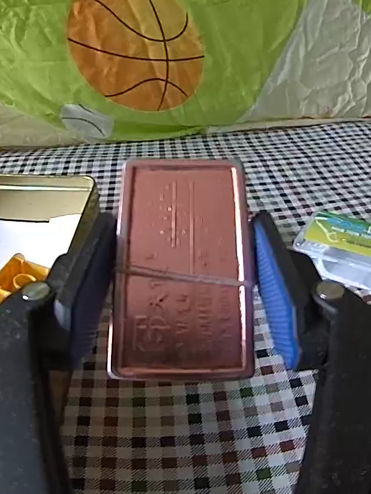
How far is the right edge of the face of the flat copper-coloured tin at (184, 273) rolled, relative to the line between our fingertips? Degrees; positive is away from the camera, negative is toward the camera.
-1

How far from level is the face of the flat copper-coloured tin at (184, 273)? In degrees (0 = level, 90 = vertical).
31°.

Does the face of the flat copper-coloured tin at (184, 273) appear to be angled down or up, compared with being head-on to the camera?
Up.

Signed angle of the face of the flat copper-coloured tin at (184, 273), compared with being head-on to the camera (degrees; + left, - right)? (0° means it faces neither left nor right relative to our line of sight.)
0

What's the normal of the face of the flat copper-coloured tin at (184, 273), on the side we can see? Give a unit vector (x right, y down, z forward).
x=0.00, y=-0.33, z=-0.94

